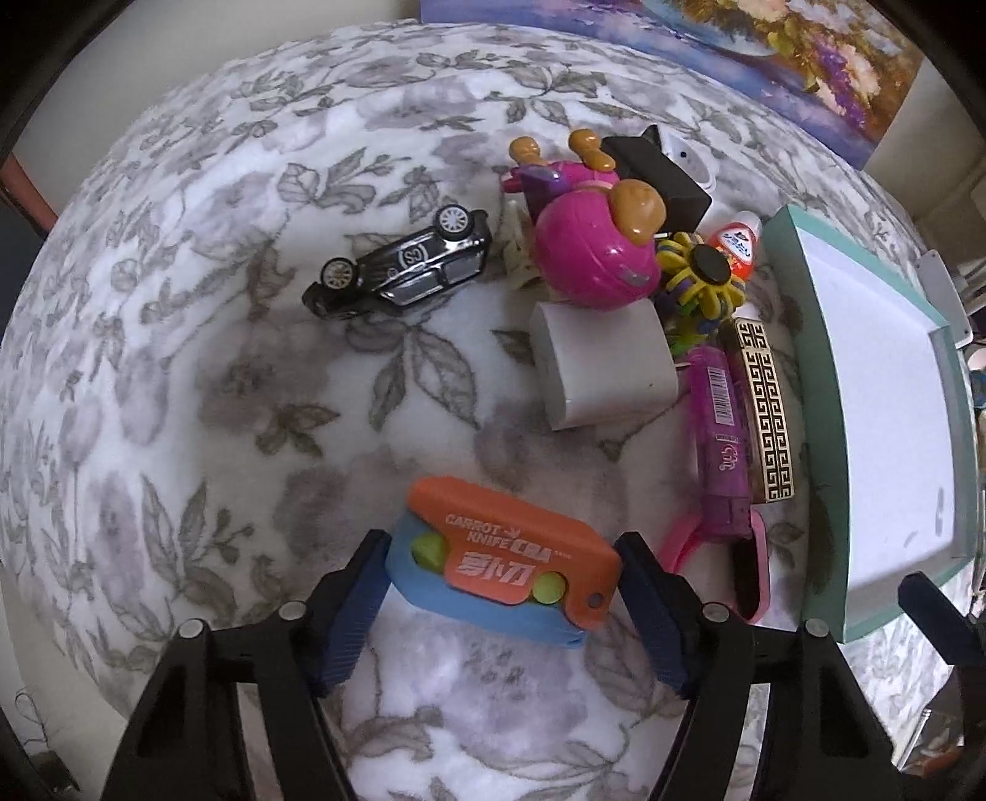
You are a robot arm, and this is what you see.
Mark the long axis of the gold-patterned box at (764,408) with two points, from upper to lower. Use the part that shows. (742,316) and (777,502)
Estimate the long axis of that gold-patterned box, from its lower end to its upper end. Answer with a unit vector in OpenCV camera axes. (-0.05, -0.96, 0.29)
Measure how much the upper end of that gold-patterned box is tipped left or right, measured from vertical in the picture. left by 11 degrees
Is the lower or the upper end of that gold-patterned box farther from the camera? upper
